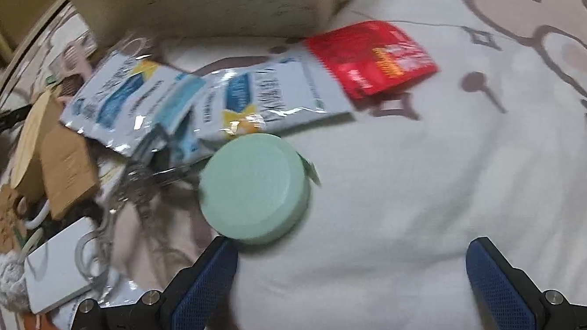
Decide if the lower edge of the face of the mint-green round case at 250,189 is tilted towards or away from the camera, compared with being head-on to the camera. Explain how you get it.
Normal (right, down, forward): (-0.18, -0.43, -0.89)
Result: towards the camera
